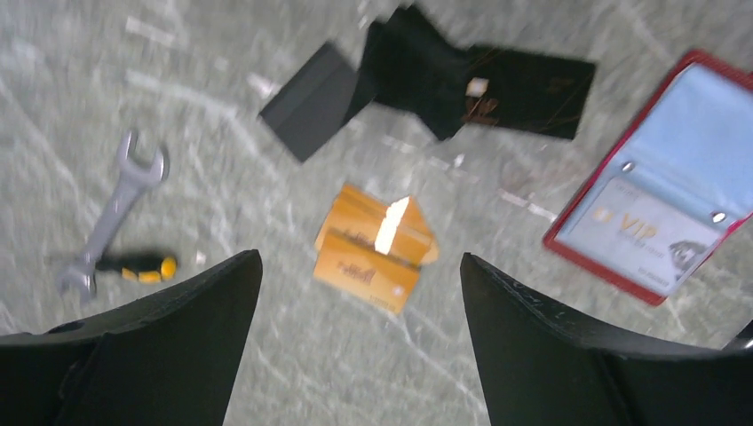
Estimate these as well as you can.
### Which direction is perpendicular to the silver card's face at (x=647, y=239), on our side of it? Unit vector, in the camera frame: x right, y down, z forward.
x=-0.18, y=0.32, z=-0.93

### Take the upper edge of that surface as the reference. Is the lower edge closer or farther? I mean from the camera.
Farther

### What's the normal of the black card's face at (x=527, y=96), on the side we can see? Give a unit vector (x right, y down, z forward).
x=-0.13, y=0.31, z=-0.94

